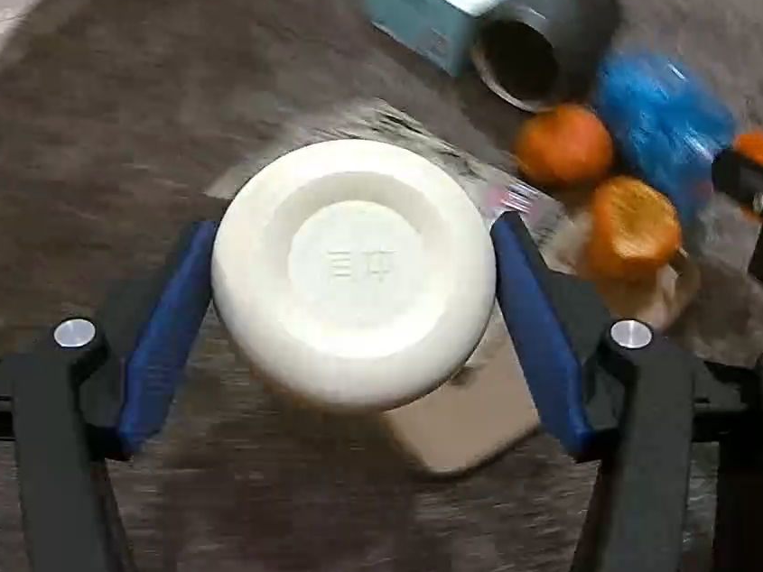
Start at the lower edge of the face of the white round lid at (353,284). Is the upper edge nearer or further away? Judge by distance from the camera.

further away

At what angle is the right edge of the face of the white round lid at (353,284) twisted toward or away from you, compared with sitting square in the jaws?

away from me by 4°

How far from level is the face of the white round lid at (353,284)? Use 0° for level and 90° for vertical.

16°

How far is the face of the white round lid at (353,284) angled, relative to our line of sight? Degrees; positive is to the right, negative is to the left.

6

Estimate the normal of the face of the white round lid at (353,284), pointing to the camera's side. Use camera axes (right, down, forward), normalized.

[0.14, -0.24, -0.96]

